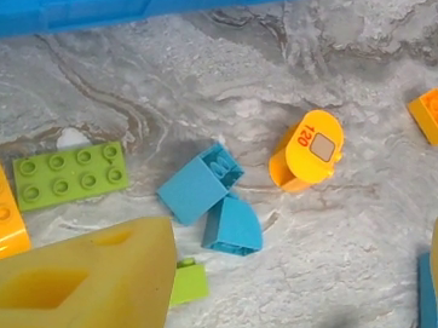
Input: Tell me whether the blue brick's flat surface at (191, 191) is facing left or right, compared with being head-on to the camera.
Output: Left
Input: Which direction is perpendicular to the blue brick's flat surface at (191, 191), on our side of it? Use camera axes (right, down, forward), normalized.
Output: x=-0.29, y=0.26, z=-0.92
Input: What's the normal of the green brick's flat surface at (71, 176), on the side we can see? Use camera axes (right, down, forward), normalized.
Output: x=0.34, y=-0.24, z=-0.91
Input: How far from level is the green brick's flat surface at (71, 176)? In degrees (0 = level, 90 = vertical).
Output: 2 degrees
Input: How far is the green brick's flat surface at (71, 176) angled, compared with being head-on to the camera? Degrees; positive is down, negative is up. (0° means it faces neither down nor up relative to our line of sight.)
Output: -13
